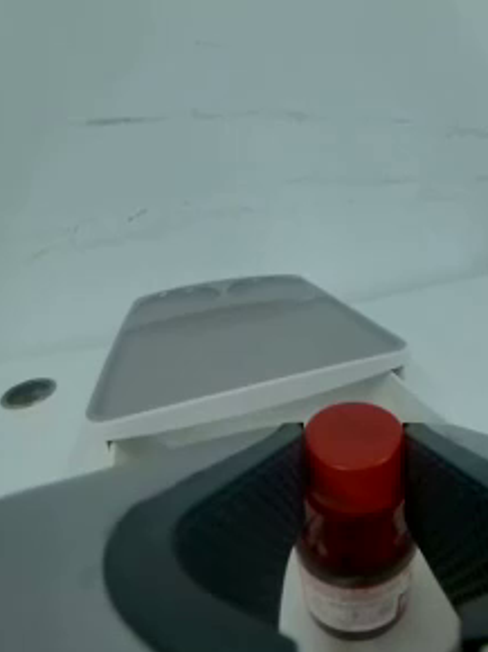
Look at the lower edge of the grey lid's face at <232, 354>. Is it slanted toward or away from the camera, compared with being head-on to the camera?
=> Toward
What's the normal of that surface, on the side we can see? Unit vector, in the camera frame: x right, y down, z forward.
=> (-0.14, -0.92, -0.36)
